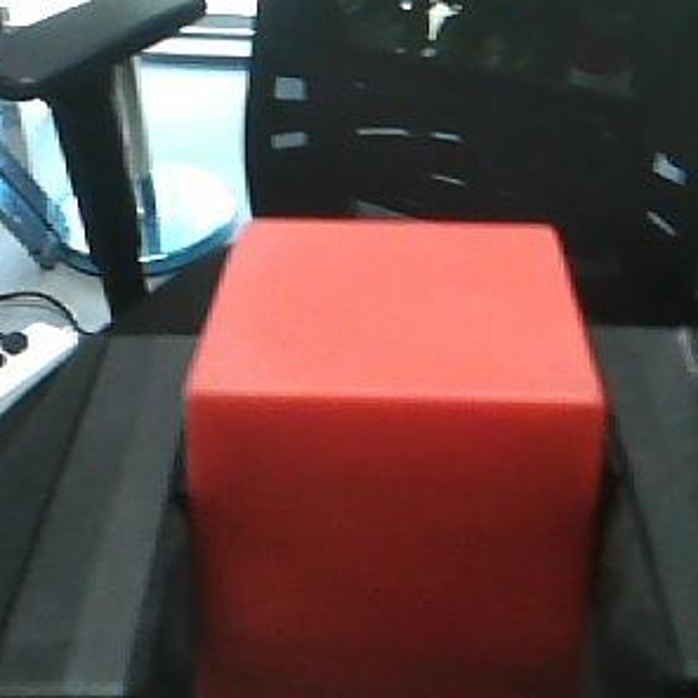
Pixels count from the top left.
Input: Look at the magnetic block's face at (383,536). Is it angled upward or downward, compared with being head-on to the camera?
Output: Down
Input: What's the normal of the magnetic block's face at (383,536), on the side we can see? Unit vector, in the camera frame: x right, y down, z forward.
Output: [-0.03, 0.55, -0.83]
